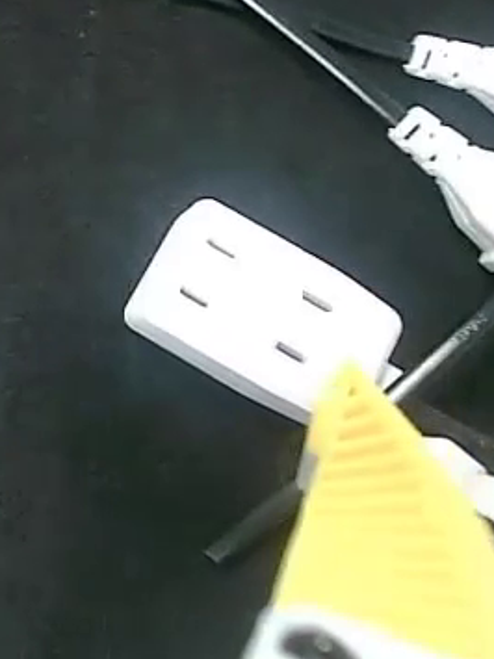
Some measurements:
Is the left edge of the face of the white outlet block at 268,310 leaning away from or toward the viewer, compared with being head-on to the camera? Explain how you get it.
Normal (right, down, forward): [0.31, -0.11, -0.95]
Result: Toward the viewer.
